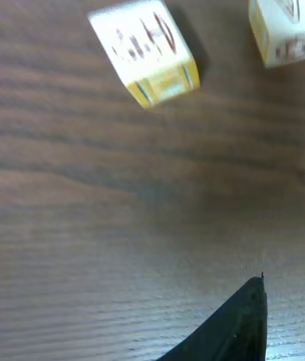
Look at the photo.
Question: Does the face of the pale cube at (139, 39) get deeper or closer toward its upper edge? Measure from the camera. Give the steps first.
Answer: Normal (right, down, forward): (-0.25, -0.11, -0.96)
Result: deeper

